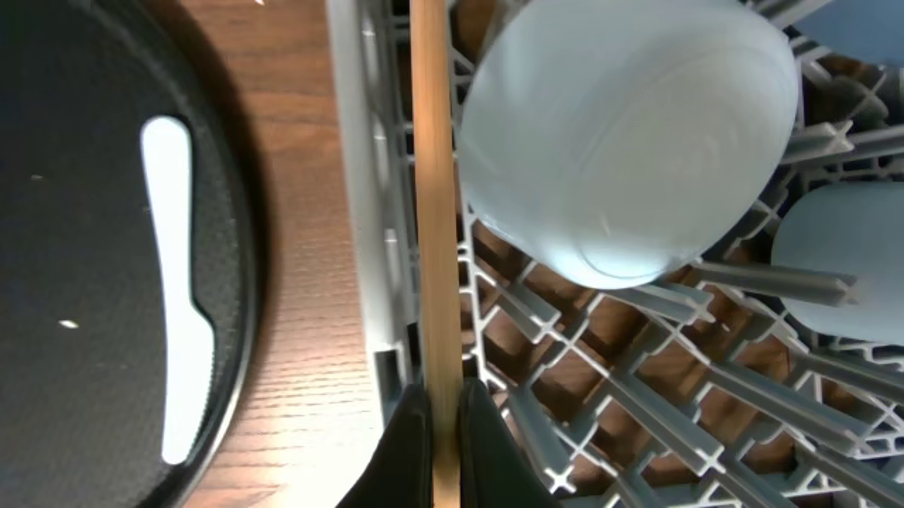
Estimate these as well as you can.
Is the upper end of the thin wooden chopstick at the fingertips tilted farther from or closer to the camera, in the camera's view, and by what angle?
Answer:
Closer by 4°.
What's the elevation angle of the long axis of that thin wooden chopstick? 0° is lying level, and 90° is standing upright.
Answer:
0°.
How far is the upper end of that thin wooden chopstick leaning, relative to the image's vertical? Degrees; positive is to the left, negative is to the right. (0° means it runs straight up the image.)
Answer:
2
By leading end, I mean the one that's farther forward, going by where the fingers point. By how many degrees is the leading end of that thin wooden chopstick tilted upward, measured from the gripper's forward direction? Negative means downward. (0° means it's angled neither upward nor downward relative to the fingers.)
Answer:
68
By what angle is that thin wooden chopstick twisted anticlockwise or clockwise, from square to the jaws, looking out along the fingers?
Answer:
Anticlockwise by 3°.
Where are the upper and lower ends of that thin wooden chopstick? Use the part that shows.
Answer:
(428, 0) and (447, 507)
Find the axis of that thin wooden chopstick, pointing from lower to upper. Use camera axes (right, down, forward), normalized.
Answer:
x=-0.04, y=-1.00, z=-0.05
